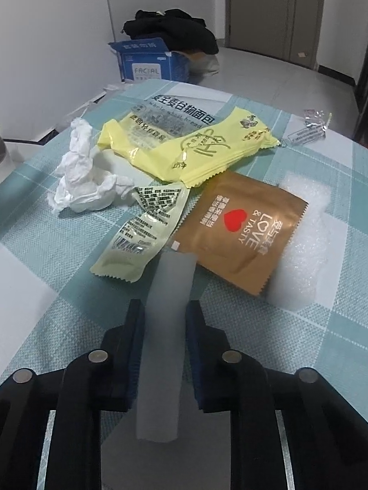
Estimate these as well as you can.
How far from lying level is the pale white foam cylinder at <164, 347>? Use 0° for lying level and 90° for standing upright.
0°

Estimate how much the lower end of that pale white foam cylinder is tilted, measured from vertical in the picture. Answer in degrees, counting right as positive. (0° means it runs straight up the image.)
-7

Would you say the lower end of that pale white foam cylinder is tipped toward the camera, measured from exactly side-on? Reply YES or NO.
YES

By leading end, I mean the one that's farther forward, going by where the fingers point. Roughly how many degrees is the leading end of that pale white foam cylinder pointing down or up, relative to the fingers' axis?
up by 44°

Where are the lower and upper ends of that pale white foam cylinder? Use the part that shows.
<152, 441> and <175, 251>

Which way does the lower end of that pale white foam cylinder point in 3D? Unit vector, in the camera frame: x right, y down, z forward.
(-0.08, 0.86, -0.51)

